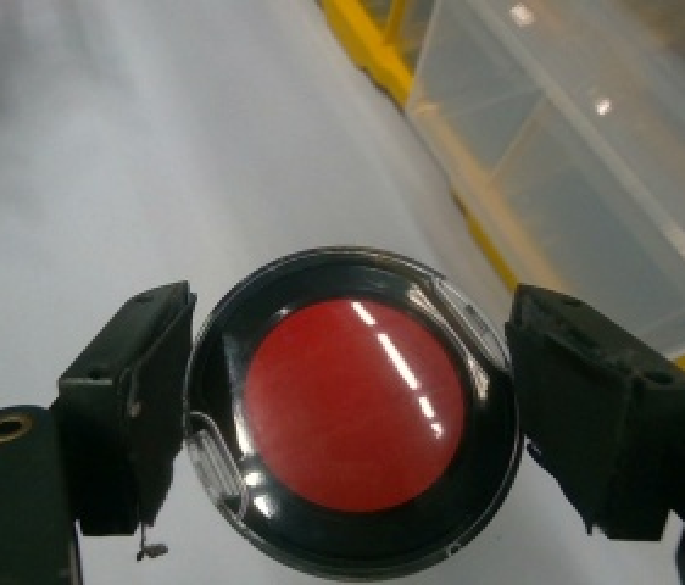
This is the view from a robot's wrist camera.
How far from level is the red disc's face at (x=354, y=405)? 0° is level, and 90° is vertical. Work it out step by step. Normal (right, down, forward): [0.04, -0.50, -0.86]
Up: [0.14, -0.42, -0.89]
Result: 8°
